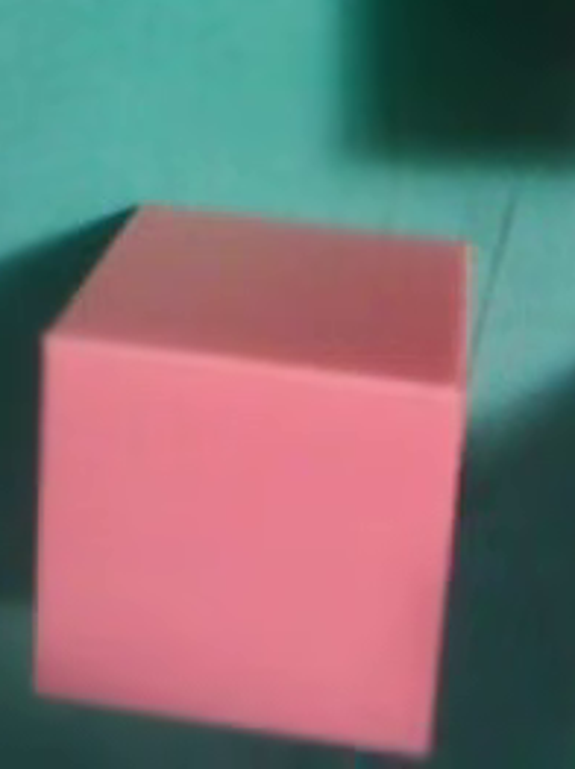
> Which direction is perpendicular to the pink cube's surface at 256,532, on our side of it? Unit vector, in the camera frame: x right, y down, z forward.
[-0.15, 0.45, -0.88]
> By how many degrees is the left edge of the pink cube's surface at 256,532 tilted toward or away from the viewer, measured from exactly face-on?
Away by 11 degrees
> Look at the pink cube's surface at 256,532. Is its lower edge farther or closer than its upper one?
Farther
